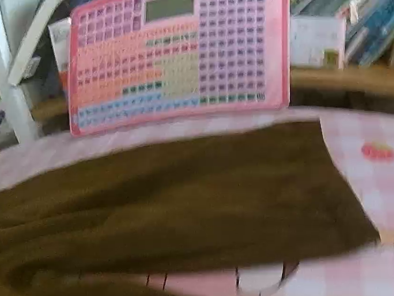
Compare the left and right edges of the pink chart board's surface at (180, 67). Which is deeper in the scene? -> the left edge
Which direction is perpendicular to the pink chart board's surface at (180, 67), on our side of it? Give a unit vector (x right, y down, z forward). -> (-0.25, 0.04, -0.97)
